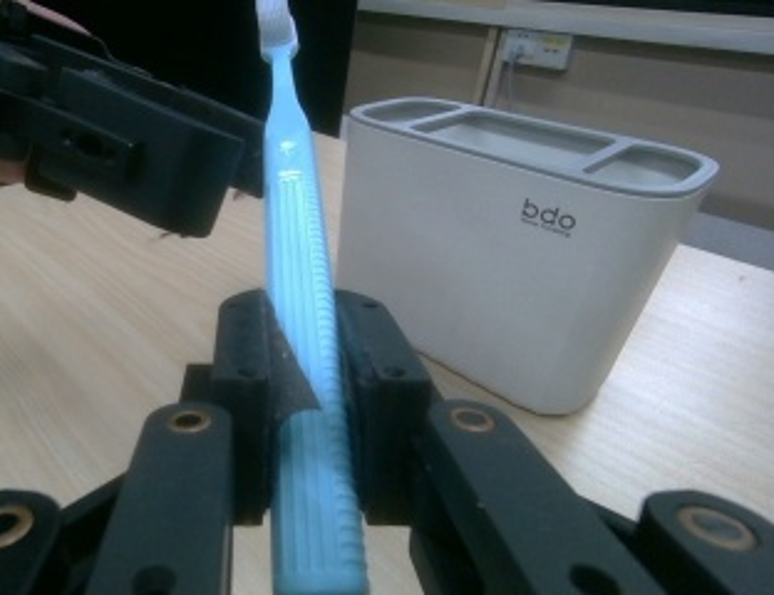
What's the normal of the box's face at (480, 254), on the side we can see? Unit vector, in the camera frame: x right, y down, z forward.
[-0.60, 0.39, -0.70]
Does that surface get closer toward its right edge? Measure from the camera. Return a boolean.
true
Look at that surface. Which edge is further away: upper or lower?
lower
